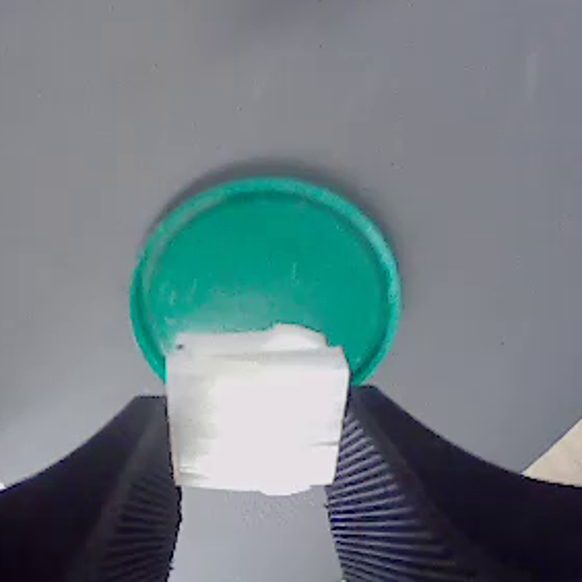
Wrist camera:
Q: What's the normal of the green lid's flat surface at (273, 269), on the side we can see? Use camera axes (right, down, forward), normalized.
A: (0.10, 0.27, -0.96)
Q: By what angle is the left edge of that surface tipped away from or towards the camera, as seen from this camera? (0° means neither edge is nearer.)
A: Towards by 4 degrees
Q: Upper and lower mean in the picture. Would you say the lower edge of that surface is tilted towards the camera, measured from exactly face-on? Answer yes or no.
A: No
